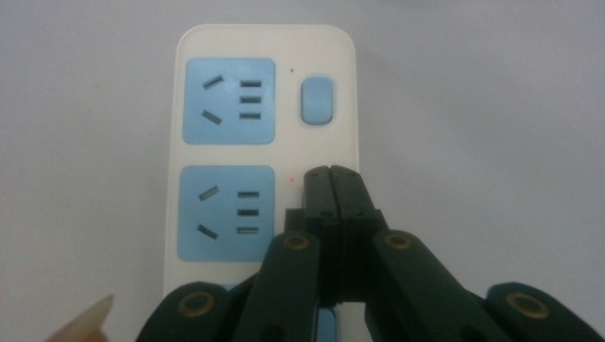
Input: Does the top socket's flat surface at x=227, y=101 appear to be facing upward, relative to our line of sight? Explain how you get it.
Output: Normal (right, down, forward): x=0.01, y=-0.14, z=-0.99
Result: yes
